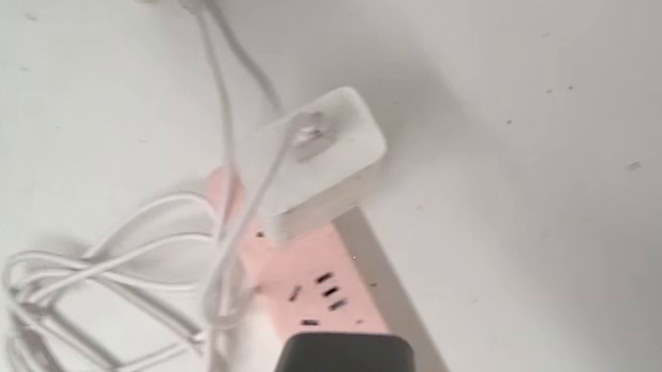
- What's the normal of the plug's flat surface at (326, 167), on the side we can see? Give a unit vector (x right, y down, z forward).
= (0.04, -0.29, -0.96)
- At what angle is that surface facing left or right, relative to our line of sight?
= Right by 2 deg.
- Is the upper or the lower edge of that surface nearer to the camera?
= The lower edge.
